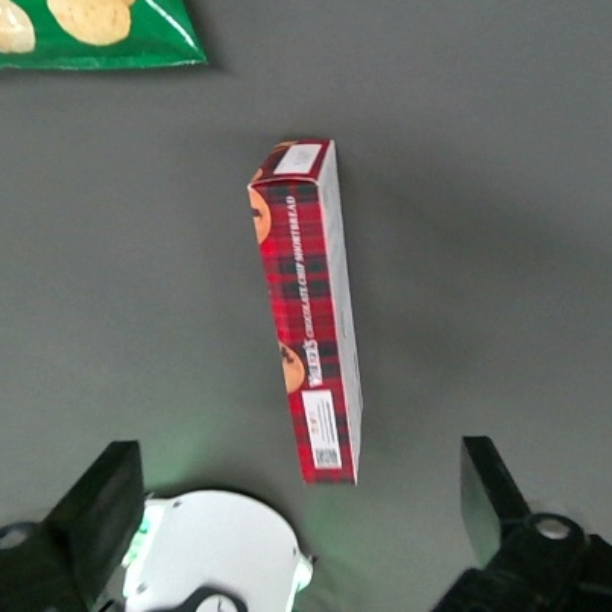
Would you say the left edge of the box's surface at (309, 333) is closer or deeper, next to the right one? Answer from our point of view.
Deeper
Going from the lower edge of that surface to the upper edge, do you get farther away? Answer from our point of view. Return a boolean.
False
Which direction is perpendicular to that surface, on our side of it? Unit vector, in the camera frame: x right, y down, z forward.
x=-0.14, y=0.55, z=-0.83
